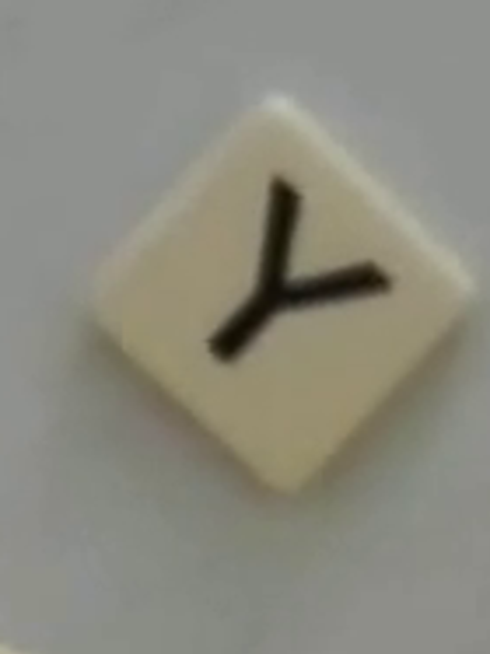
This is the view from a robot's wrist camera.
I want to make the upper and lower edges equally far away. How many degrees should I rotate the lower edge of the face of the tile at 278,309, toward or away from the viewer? 0°.
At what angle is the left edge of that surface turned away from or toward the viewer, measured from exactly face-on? 5° away from the viewer.
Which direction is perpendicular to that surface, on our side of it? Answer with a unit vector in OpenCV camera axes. [-0.09, 0.00, -1.00]
